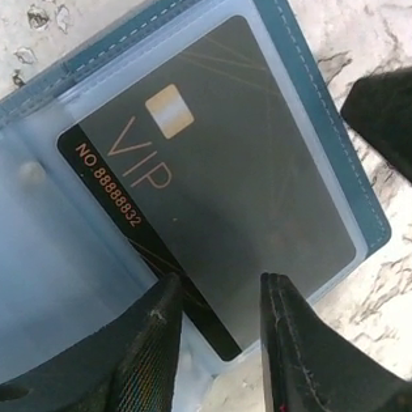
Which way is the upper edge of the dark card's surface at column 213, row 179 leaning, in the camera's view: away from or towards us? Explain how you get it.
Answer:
Normal (right, down, forward): [0.43, 0.23, -0.87]
Result: Towards us.
